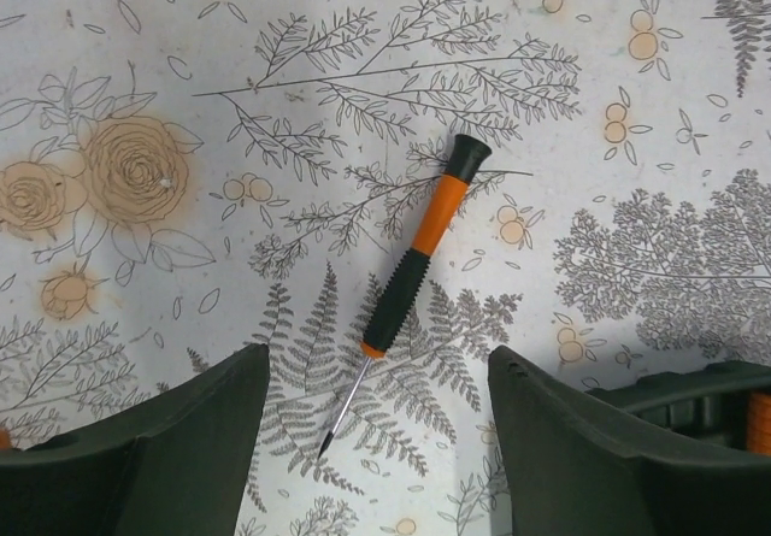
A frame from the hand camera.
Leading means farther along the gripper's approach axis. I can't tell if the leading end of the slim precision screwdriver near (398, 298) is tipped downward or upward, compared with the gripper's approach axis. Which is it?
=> up
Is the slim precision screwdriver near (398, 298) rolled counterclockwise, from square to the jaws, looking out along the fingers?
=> no
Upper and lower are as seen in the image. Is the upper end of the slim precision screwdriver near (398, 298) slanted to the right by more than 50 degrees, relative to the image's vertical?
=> no
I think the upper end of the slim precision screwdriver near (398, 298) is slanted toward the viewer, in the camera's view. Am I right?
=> yes
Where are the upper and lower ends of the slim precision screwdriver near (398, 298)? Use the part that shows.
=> (476, 138) and (320, 458)
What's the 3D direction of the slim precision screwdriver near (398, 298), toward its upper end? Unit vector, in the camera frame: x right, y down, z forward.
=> (0.43, -0.90, -0.10)
